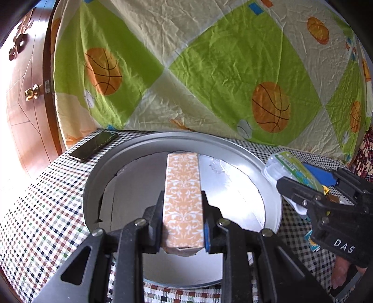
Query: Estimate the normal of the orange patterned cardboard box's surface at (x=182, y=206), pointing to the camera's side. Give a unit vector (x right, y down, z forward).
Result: x=-0.04, y=-0.71, z=-0.70
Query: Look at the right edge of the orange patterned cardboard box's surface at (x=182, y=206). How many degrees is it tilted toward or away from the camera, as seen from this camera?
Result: 3 deg toward
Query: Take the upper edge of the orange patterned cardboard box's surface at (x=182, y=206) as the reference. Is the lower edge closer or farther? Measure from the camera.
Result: Closer
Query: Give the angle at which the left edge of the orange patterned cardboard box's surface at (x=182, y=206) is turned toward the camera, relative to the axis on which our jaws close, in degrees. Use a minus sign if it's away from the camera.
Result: -4
